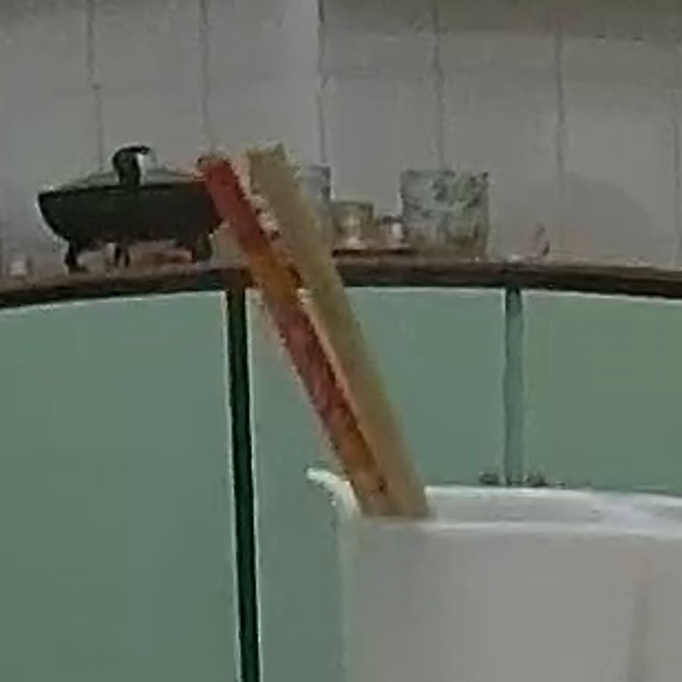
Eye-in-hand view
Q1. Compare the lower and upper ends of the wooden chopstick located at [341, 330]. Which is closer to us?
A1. The upper end

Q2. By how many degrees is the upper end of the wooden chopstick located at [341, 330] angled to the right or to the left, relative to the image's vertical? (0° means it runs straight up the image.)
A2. 23 degrees to the left

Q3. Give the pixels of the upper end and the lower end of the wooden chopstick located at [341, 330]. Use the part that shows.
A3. [260, 147] and [416, 518]

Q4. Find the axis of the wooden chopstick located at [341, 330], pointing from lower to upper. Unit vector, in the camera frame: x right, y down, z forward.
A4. [-0.33, -0.86, -0.38]

